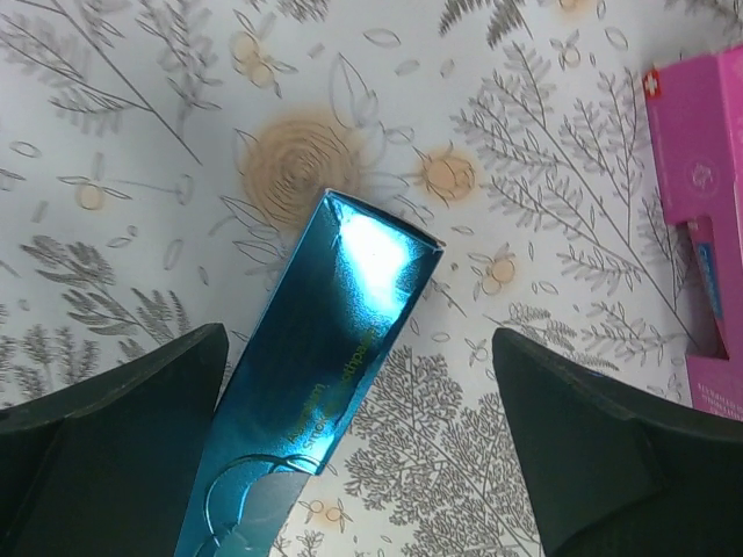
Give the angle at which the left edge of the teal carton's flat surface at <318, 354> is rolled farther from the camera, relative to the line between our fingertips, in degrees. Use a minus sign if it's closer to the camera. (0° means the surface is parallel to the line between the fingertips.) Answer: -1
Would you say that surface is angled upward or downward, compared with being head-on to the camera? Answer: Down
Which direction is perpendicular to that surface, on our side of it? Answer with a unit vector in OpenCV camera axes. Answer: x=0.04, y=0.17, z=-0.98
